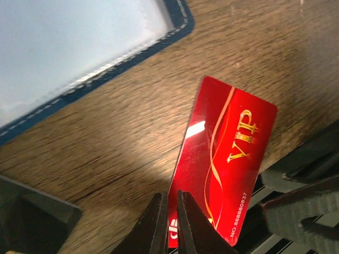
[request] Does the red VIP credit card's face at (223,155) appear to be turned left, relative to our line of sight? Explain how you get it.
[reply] Normal (right, down, forward): (0.40, 0.13, -0.91)
Result: No.
